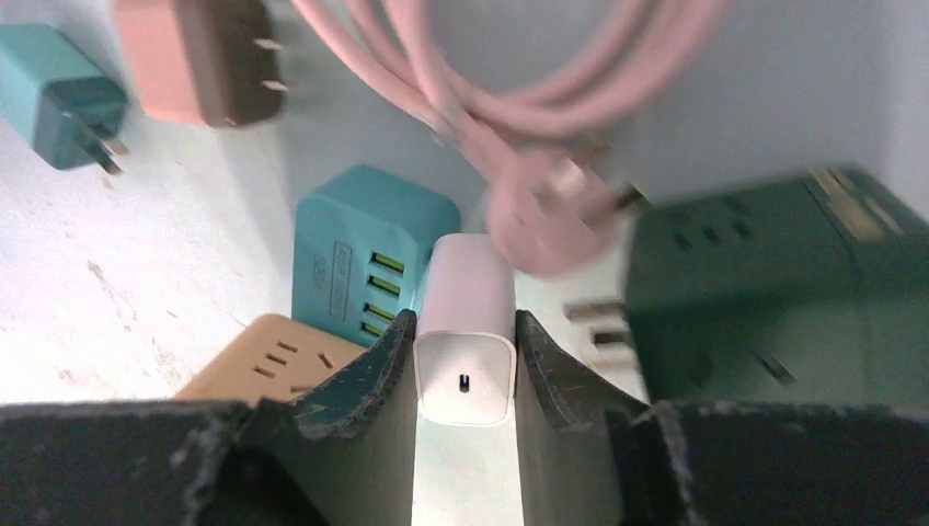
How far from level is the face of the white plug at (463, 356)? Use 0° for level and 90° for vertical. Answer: 19°
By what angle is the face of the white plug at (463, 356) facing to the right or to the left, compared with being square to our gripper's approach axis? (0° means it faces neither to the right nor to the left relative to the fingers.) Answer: To the left by 3°
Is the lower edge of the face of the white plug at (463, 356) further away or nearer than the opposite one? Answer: Further away
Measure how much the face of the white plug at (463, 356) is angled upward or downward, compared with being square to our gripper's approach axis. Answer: Upward by 15°
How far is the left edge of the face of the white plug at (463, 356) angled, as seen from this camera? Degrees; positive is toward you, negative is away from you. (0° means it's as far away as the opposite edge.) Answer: -5
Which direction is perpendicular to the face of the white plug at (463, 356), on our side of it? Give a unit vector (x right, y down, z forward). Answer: x=-0.06, y=0.58, z=-0.81
